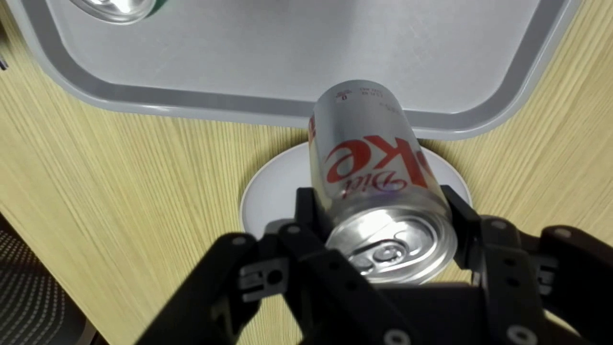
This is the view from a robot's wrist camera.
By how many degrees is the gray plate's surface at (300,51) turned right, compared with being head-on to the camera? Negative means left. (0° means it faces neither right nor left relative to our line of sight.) -5
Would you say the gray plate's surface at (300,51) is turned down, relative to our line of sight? yep
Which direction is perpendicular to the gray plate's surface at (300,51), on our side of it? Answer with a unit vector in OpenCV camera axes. (-0.06, 0.66, -0.75)
